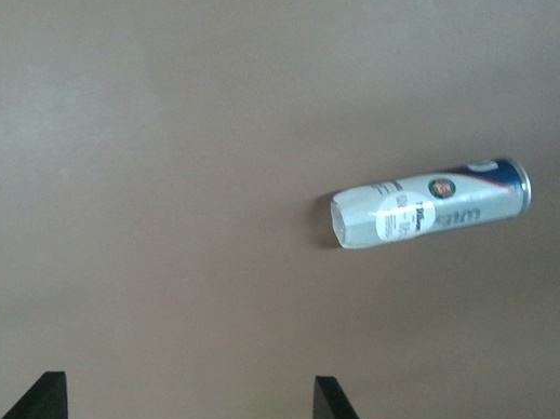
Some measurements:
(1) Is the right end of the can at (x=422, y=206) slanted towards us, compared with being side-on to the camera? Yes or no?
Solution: No
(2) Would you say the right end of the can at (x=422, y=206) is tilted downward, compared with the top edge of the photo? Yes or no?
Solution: No
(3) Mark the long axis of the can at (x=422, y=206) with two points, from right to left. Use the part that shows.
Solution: (x=529, y=181) and (x=332, y=226)
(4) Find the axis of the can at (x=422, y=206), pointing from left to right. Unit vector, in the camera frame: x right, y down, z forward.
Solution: [0.97, -0.22, 0.10]
